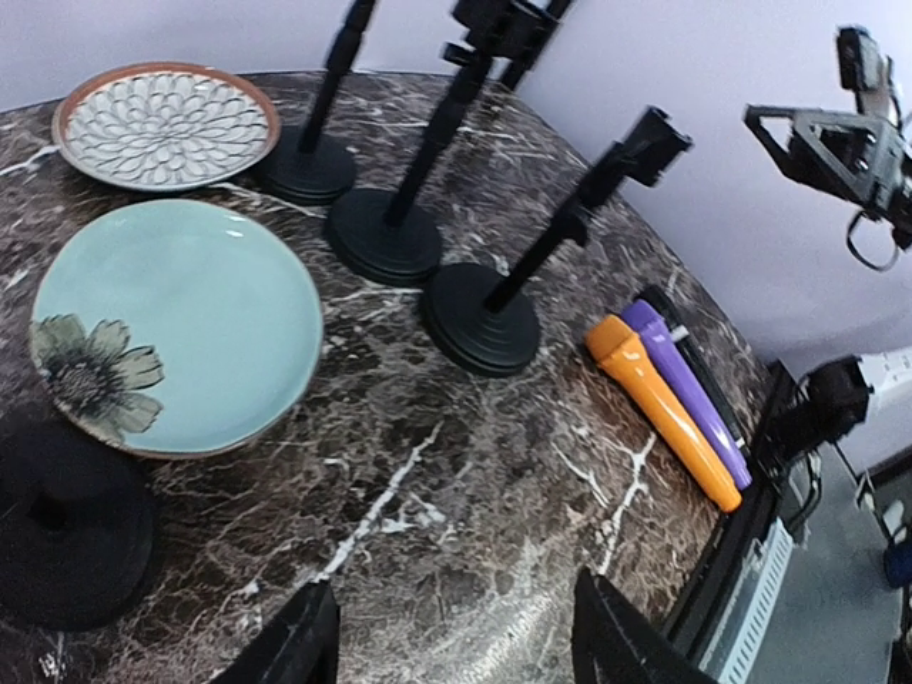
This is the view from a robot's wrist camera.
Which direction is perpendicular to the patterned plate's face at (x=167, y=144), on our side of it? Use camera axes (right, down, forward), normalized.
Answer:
x=0.46, y=-0.53, z=-0.71
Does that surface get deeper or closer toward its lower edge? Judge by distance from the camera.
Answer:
Closer.
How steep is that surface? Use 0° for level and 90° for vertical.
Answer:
1°.
